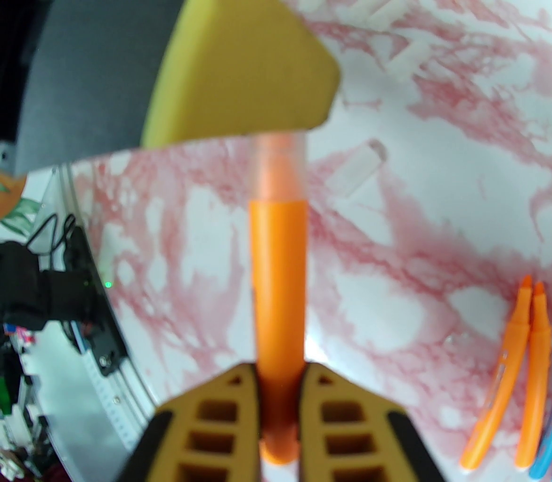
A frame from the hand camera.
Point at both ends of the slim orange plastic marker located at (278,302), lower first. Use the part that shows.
(279,464) and (279,133)
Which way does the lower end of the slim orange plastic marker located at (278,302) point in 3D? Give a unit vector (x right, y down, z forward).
[0.00, 0.99, 0.15]
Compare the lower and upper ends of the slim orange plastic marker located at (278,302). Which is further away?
Lower
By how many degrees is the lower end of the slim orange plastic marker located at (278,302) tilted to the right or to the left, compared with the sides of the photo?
0°
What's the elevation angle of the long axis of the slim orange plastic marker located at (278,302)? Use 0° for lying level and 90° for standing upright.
14°
